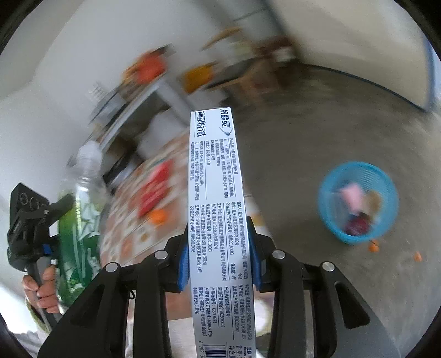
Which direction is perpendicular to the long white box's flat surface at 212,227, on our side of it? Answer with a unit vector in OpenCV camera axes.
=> x=-0.07, y=-0.46, z=-0.88
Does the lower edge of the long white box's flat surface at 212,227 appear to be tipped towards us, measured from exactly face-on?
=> yes
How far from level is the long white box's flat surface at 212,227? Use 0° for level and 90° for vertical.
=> 33 degrees
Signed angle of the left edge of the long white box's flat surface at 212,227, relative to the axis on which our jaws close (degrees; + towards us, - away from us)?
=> -5
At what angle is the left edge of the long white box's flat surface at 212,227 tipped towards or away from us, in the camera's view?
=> away from us by 7 degrees
